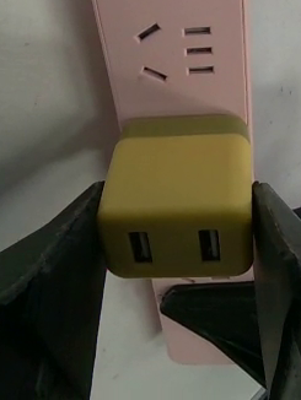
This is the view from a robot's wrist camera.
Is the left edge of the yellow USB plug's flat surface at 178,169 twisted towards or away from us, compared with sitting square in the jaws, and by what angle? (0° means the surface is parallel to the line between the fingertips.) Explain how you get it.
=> Normal (right, down, forward): [-0.13, -0.67, -0.73]
Line between the fingertips: [0.99, 0.01, -0.10]
Result: 3° away from us
